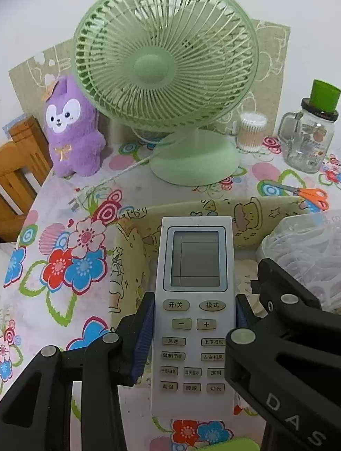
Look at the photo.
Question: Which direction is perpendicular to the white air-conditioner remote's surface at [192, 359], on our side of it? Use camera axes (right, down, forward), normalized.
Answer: [-0.14, -0.35, -0.93]

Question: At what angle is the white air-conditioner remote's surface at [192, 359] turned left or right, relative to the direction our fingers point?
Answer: left by 4°

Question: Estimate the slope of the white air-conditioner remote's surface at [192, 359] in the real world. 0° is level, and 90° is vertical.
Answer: 16°

